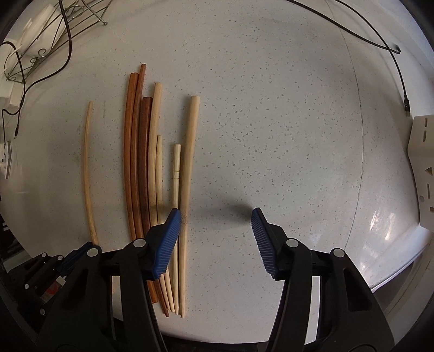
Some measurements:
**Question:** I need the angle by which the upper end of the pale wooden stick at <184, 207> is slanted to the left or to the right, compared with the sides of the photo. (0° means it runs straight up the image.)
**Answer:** 3° to the right

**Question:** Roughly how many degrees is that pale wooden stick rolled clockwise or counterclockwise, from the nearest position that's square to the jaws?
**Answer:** 6° clockwise

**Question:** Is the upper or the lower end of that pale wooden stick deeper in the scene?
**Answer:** The lower end

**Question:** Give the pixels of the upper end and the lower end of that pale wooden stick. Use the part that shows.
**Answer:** <195, 95> and <183, 317>

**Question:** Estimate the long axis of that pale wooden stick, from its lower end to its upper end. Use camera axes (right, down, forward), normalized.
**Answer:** x=0.10, y=-0.98, z=-0.14

